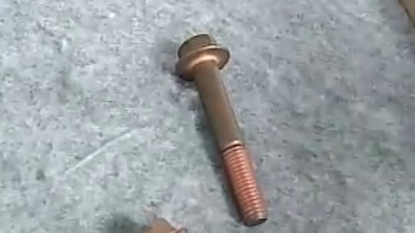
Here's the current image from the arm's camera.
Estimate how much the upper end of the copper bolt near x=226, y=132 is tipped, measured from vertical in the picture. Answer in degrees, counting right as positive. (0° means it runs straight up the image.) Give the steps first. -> Ends: upper x=193, y=36; lower x=259, y=224
Result: -19
